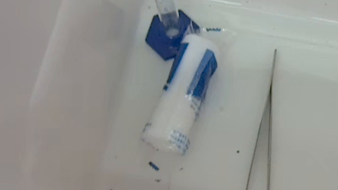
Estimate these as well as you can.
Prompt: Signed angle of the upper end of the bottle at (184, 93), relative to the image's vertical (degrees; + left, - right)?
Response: -21

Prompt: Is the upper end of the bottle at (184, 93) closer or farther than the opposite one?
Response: Farther.

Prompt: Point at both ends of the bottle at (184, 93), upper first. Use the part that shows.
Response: (206, 36) and (161, 152)

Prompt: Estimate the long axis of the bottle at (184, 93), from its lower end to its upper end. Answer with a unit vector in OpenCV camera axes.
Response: x=0.36, y=-0.88, z=0.31

